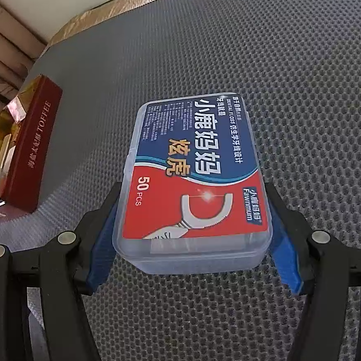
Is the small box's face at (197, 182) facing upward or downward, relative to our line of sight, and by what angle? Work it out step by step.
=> Normal (right, down, forward): x=-0.14, y=-0.53, z=-0.83
Result: 32° up
